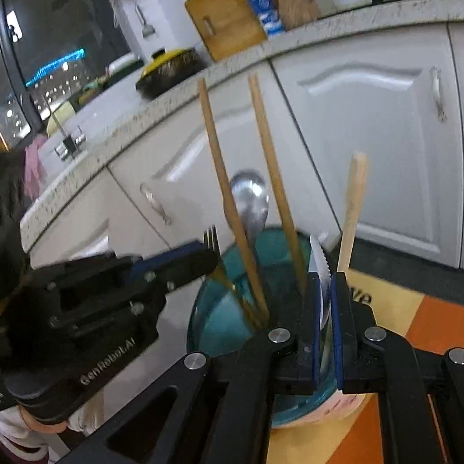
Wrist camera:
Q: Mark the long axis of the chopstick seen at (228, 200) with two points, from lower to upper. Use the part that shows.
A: (269, 319) and (200, 78)
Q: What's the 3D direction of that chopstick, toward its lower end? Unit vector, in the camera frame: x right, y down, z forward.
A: [0.29, 0.91, 0.31]
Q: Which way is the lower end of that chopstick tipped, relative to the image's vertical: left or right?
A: right
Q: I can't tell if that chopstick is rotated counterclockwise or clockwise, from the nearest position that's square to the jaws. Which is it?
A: counterclockwise
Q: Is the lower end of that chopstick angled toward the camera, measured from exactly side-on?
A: no
